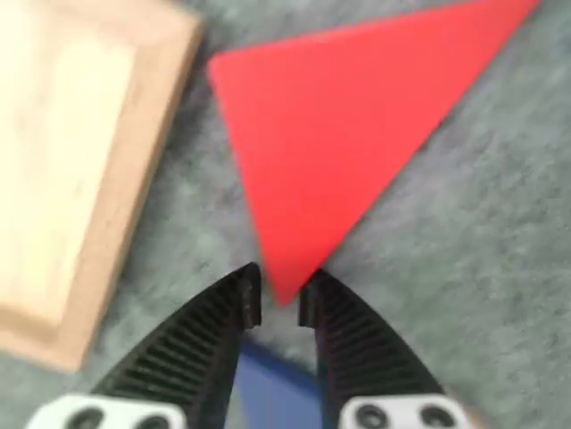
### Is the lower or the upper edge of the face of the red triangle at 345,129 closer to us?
the upper edge

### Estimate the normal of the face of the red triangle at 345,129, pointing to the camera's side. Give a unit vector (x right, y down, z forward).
[-0.02, 0.45, -0.89]

